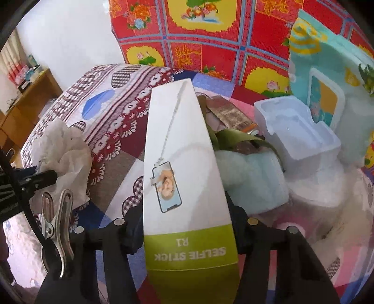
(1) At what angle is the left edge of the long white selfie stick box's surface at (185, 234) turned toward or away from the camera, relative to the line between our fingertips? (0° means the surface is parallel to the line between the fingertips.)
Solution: 13 deg away from the camera
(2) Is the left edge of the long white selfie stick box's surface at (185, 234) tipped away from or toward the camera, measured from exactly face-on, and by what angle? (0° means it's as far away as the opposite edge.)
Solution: 13 deg away from the camera
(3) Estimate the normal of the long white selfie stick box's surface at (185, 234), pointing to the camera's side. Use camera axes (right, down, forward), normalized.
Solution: x=-0.22, y=-0.64, z=-0.74
